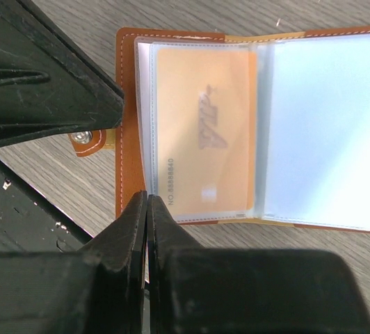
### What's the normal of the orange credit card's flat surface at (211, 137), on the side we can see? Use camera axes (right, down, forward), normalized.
x=0.23, y=0.13, z=-0.96

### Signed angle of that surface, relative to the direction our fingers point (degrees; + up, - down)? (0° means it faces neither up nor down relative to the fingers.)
43

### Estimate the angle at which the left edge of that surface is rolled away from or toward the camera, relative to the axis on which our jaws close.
7° toward the camera

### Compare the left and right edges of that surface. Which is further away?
The right edge

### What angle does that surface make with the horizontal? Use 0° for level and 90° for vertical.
25°

